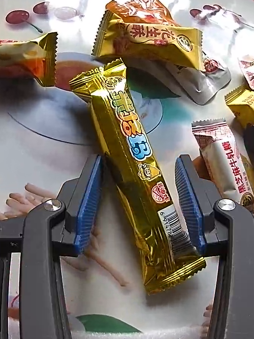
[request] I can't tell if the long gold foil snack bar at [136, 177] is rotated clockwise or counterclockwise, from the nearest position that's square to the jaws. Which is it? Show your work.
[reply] Ends: upper [95, 66]; lower [180, 284]
Axis, lower to upper (right, down, forward): (-0.35, -0.93, 0.07)
Fingers: (0.03, -0.53, 0.85)
Result: CCW
